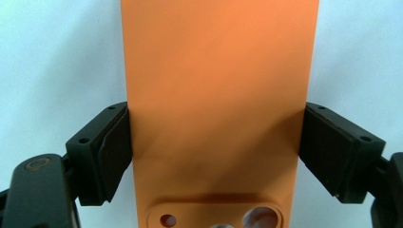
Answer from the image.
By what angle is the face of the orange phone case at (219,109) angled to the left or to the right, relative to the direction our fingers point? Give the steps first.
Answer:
Normal (right, down, forward): x=0.01, y=0.24, z=-0.97
Fingers: x=0.00, y=-0.30, z=0.95
Result: 1 degree right
